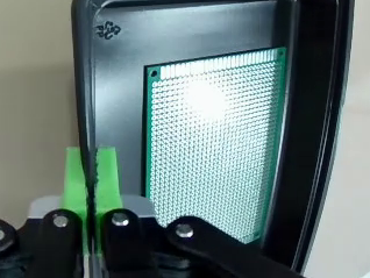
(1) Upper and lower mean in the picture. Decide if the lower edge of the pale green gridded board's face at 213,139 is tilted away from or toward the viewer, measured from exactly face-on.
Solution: away
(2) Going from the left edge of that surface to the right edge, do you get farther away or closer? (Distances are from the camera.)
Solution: farther away
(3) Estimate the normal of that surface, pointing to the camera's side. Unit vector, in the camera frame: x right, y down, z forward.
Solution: (0.48, 0.39, -0.79)
